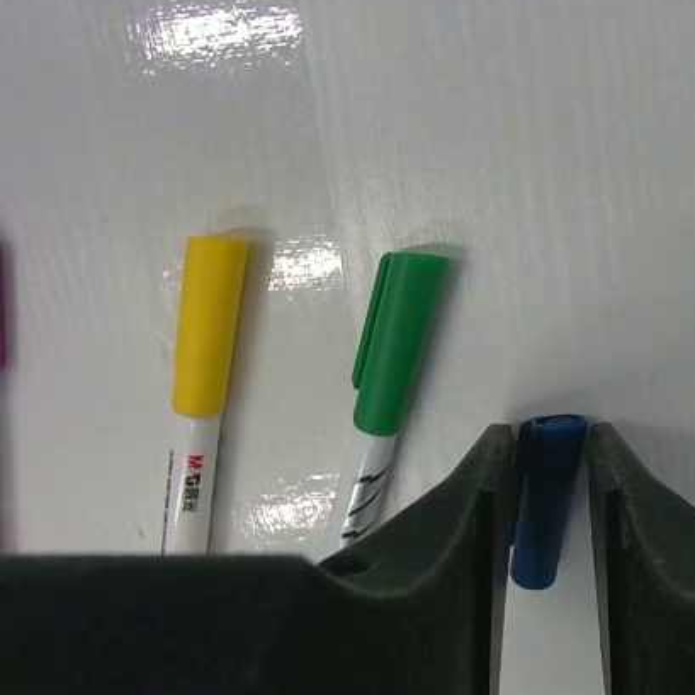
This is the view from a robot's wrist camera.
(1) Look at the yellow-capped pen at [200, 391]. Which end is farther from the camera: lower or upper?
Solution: lower
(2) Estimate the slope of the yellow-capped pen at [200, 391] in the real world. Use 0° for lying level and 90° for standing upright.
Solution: 1°
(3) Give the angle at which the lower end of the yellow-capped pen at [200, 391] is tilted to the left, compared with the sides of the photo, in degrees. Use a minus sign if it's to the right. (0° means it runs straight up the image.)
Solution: 7
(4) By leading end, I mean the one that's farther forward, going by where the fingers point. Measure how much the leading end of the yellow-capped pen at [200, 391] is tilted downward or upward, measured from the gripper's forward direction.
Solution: 55° up
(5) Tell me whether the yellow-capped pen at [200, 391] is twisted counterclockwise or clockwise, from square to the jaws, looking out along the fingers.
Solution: CW
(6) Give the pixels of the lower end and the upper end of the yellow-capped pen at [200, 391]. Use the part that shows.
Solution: [181, 553] and [220, 235]
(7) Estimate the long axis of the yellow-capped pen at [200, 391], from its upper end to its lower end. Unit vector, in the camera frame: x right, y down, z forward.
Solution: (-0.17, 0.94, 0.30)
